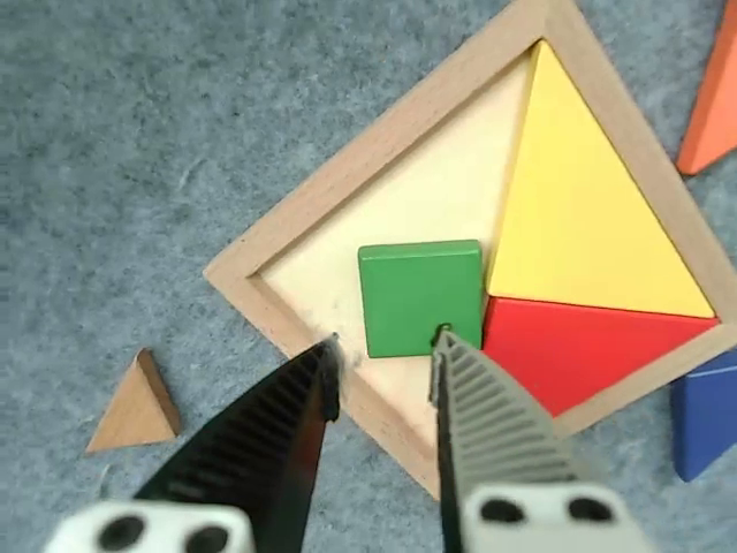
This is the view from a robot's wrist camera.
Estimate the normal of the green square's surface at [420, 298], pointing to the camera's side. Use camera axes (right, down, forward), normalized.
[-0.02, 0.39, -0.92]
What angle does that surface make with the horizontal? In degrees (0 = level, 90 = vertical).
2 degrees.
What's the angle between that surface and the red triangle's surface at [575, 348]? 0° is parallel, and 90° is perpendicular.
3 degrees.
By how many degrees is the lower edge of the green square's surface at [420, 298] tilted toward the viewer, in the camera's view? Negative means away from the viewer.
-25
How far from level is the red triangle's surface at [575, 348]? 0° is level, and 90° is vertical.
2 degrees.
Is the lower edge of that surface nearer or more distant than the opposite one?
More distant.
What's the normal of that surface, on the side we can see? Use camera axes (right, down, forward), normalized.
[-0.03, 0.44, -0.90]
